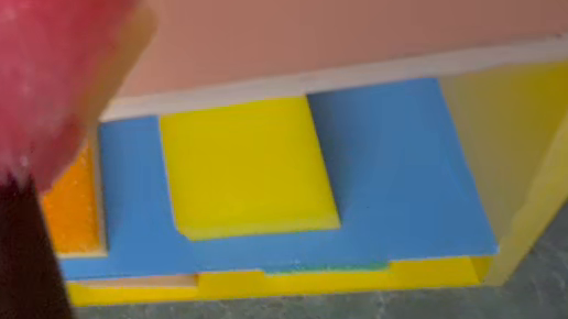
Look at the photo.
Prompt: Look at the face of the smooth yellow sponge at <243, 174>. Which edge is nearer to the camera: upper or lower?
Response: the lower edge

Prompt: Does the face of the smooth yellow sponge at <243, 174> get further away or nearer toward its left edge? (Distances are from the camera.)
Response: further away

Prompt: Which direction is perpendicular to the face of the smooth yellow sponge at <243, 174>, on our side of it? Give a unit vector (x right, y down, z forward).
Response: (-0.11, -0.17, -0.98)

